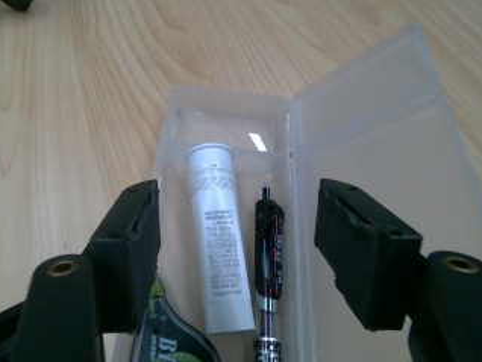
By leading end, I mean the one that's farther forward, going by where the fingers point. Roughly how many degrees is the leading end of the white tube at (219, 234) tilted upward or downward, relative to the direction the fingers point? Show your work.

Ends: upper (206, 144); lower (233, 331)
Axis, lower to upper (right, down, forward): (-0.16, -0.90, 0.40)
Fingers: (-0.09, -0.31, 0.95)
Result: 47 degrees up

